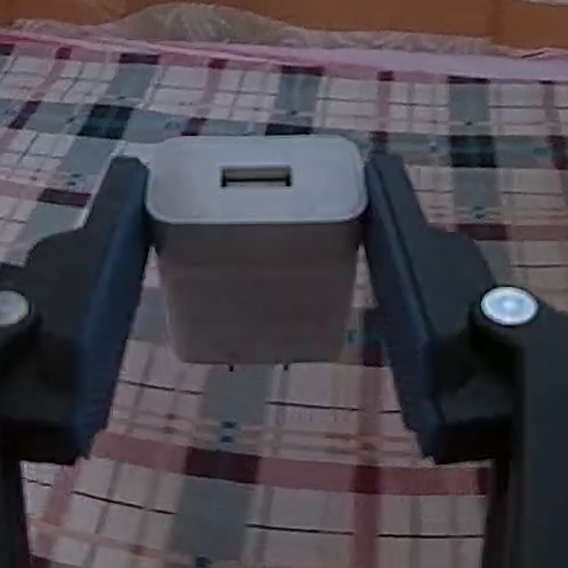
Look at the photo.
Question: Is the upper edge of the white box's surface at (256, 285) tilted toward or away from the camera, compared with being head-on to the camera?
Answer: Toward.

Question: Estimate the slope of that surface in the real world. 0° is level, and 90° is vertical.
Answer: 86 degrees.

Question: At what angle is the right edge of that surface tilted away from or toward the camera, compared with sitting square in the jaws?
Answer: 1 degree toward.

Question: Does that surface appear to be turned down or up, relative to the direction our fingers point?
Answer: Down.

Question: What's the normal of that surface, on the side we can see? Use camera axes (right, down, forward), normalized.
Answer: (0.02, 0.80, -0.60)

